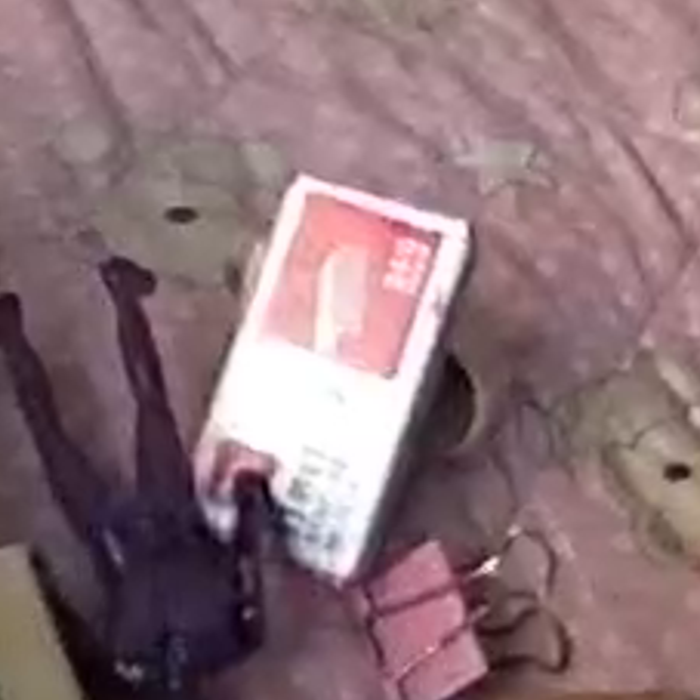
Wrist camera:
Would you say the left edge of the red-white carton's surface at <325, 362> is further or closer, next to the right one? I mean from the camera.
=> further
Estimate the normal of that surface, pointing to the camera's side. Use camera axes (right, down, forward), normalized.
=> (-0.23, -0.08, -0.97)
